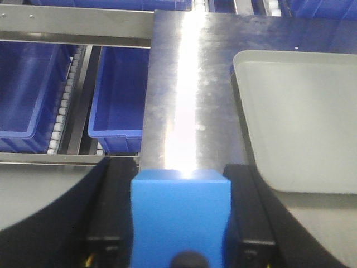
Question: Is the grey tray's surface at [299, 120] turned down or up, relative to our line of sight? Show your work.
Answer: Normal (right, down, forward): x=0.05, y=-0.60, z=-0.80
Result: Up

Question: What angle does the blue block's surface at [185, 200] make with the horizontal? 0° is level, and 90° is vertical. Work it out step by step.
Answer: Normal (right, down, forward): x=0.07, y=0.28, z=-0.96
Up: x=0.03, y=-0.61, z=-0.79
Result: 54°

